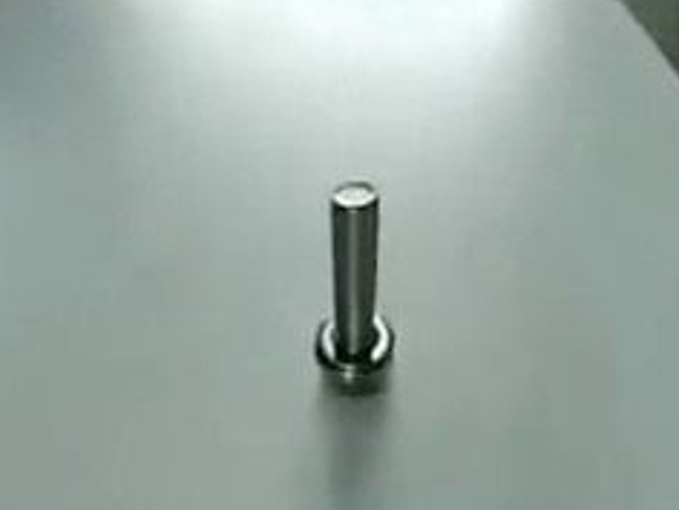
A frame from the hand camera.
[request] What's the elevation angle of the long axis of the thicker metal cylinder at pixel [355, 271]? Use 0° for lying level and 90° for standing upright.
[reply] 88 deg
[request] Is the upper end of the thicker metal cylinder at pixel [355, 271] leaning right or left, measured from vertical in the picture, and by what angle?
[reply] 0 deg
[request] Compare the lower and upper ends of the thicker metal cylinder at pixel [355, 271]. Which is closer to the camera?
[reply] the upper end
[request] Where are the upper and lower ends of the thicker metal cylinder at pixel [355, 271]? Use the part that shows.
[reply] [354, 182] and [355, 361]
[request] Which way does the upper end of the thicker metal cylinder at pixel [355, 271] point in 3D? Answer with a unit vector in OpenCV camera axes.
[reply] [-0.02, -0.69, -0.72]
